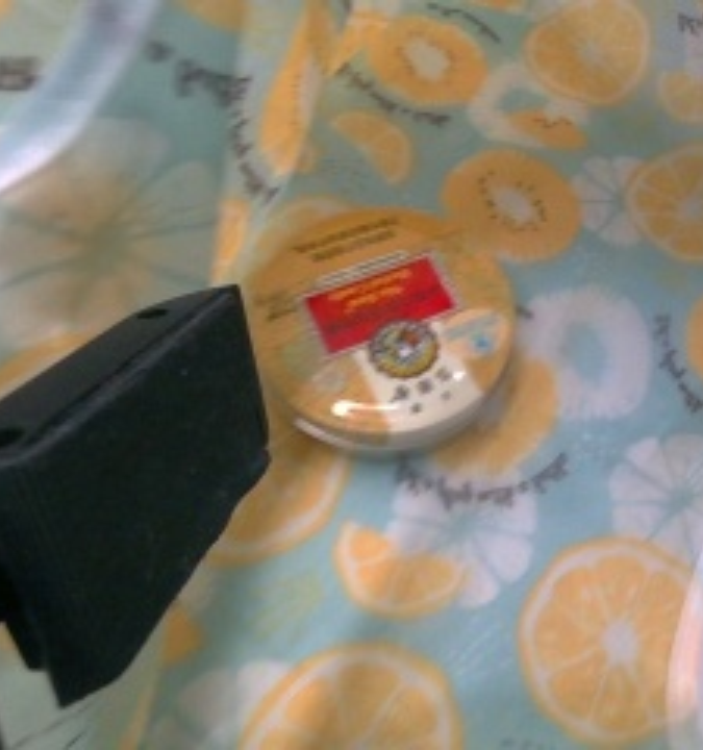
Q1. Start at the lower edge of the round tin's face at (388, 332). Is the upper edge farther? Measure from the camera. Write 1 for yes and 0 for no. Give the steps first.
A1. Normal (right, down, forward): (-0.06, -0.41, -0.91)
Result: 1

